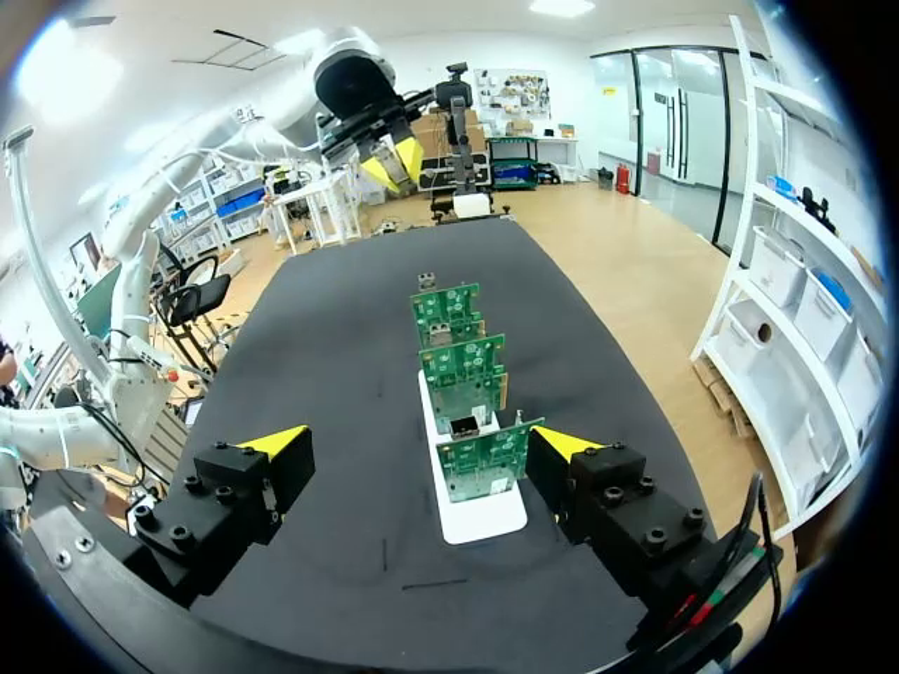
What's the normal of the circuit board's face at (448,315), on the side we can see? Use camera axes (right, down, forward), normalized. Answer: x=0.20, y=0.64, z=-0.74
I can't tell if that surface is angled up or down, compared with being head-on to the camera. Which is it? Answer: down
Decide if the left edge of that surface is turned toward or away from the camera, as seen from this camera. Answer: toward
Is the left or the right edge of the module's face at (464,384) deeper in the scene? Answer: right
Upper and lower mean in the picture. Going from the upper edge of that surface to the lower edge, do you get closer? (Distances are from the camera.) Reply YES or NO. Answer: NO
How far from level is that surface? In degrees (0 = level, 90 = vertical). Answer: 90 degrees
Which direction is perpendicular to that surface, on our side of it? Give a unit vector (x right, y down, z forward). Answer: x=0.18, y=0.64, z=-0.75
